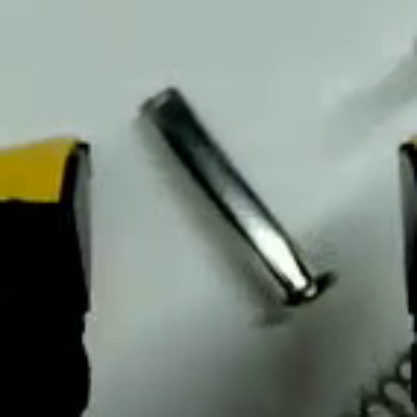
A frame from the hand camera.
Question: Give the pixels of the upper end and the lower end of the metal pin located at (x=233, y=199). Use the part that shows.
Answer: (x=155, y=95) and (x=316, y=297)

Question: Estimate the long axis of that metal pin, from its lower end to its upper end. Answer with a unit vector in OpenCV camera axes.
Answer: (-0.58, -0.80, 0.15)

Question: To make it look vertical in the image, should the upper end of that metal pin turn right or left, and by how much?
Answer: turn it 38° right

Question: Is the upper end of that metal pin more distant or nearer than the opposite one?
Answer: more distant

